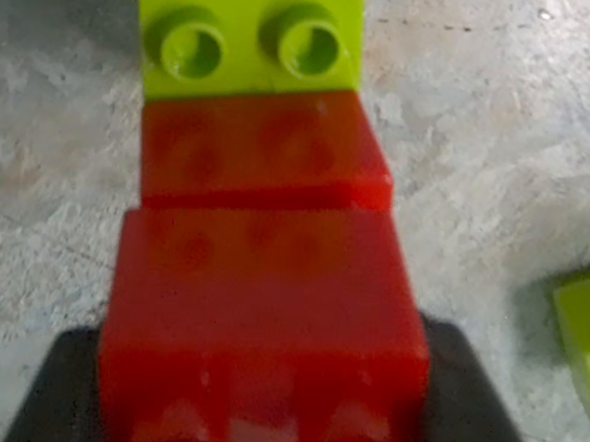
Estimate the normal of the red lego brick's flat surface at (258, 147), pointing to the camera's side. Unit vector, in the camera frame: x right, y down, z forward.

x=0.01, y=-0.76, z=-0.65

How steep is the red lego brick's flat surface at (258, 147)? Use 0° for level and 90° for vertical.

90 degrees

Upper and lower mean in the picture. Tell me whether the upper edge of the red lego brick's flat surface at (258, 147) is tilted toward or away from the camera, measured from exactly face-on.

away

